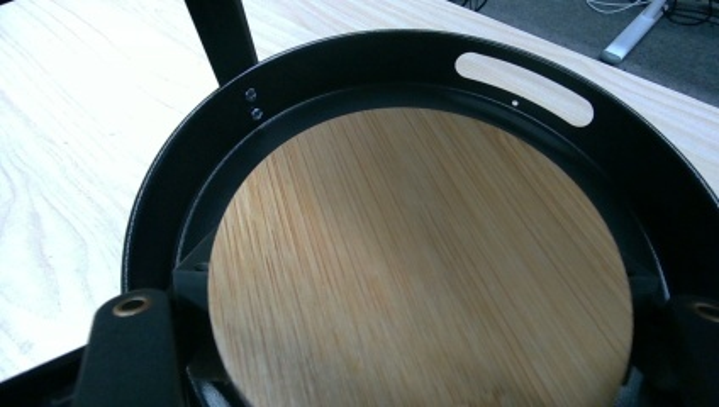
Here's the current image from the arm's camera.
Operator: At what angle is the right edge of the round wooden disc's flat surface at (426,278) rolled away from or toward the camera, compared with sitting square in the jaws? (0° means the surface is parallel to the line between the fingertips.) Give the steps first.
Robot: Normal (right, down, forward): (0.00, -0.52, -0.85)
Line between the fingertips: (1.00, 0.01, 0.01)
Result: 1 degree toward the camera.
